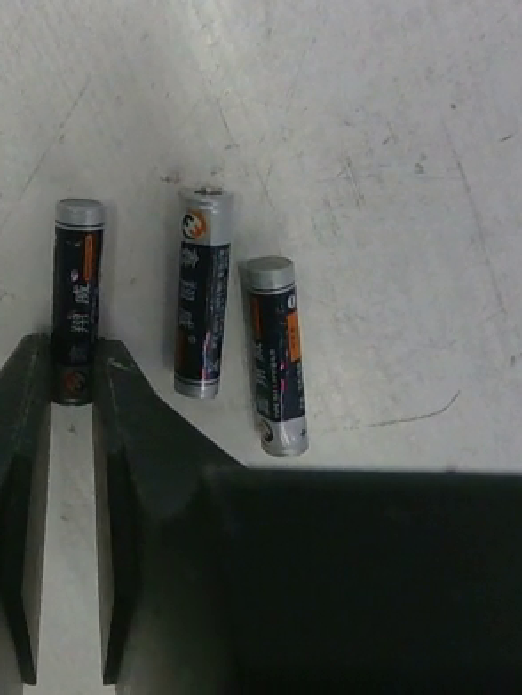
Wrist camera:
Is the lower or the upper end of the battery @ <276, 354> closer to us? The upper end
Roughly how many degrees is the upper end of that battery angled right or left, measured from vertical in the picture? 5° left
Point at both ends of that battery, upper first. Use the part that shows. <267, 257> and <285, 456>
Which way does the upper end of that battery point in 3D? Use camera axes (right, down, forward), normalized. x=-0.08, y=-0.90, z=-0.42
